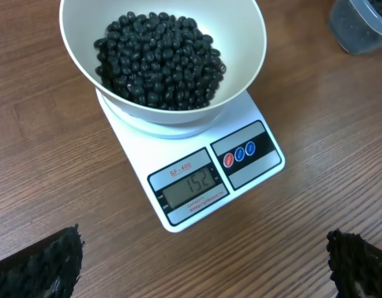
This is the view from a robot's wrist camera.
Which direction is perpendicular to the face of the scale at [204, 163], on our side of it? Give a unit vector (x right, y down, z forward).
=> [0.19, -0.20, -0.96]
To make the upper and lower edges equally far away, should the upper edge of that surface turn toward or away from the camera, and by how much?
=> turn it 9 degrees toward the camera
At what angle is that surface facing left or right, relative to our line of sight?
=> 14 degrees right
